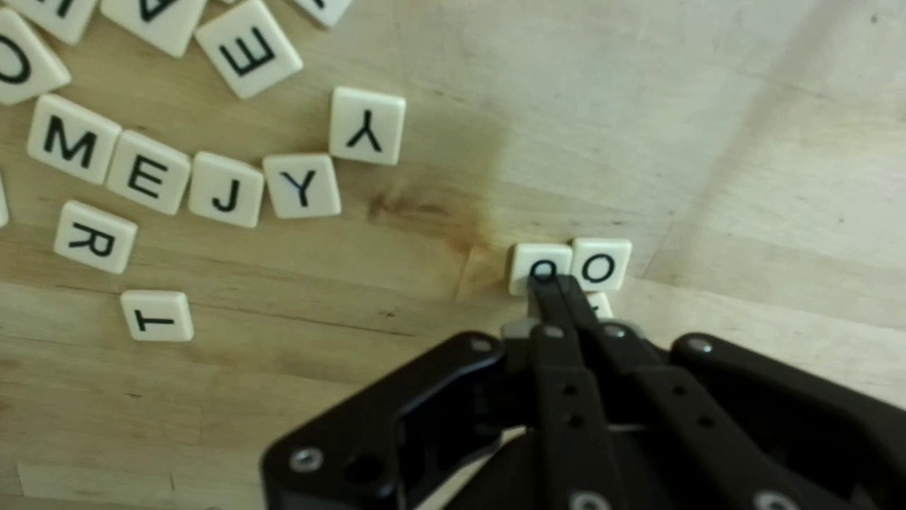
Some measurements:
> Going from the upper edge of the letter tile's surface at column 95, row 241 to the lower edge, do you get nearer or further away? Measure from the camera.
further away
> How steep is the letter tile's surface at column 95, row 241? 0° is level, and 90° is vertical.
2°
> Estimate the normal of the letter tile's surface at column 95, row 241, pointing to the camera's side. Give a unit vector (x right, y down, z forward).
x=0.07, y=0.52, z=-0.85
